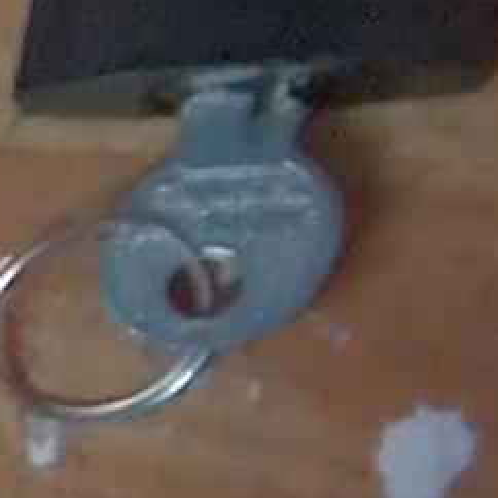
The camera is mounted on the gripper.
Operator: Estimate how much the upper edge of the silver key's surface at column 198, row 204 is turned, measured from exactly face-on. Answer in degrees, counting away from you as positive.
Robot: 8
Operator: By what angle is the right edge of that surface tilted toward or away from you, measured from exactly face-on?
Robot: 5° toward me
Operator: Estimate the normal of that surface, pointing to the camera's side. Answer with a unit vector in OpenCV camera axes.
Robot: x=-0.06, y=-0.12, z=-0.99
